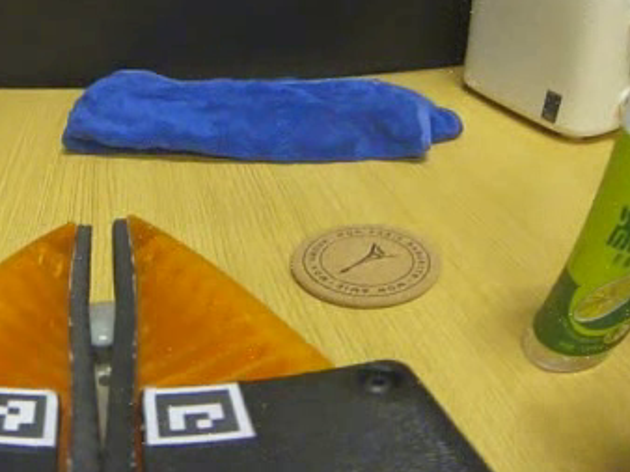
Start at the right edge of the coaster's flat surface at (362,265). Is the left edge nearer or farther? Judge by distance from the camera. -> Nearer.
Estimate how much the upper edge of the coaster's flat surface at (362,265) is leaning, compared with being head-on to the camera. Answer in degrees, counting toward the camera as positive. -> -52
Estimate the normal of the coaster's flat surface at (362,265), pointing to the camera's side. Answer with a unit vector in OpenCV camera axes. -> x=0.09, y=-0.81, z=-0.58
